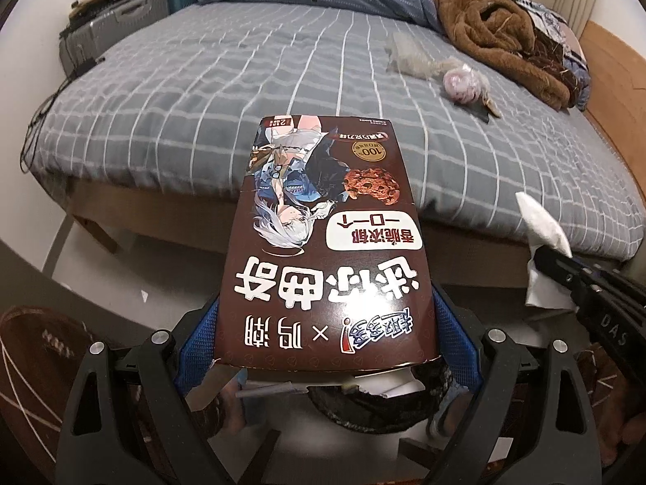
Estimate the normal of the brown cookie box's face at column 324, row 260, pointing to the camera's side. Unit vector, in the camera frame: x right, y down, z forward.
[0.03, -0.47, -0.88]
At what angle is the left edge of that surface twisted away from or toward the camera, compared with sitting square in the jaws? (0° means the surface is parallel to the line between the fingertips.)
Toward by 2°.
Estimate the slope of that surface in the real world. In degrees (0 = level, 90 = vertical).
6°.
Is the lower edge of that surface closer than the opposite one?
Yes.
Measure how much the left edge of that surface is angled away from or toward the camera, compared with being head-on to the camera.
Toward by 2°.
